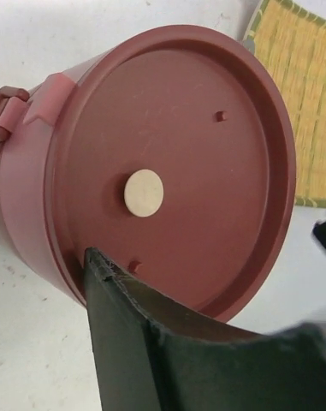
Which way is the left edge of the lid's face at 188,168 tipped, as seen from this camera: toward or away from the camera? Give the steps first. Normal (right, down, forward): x=0.67, y=0.08, z=-0.74
Result: Toward the camera.
